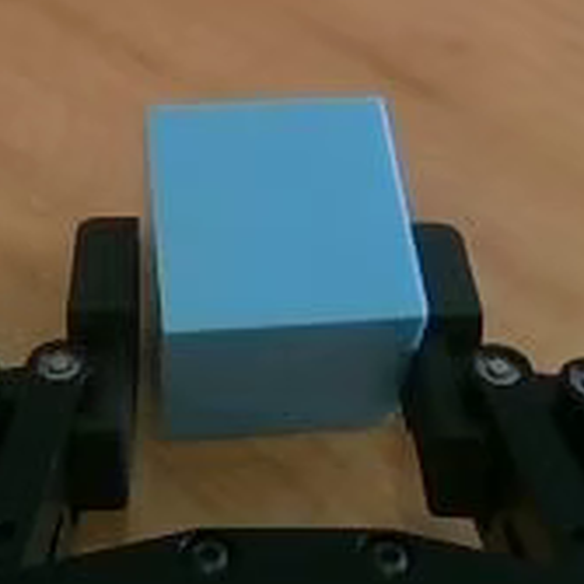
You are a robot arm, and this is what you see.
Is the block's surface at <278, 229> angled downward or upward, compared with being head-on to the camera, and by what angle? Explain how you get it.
Normal (right, down, forward): [0.05, -0.48, -0.88]
Result: 31 degrees up
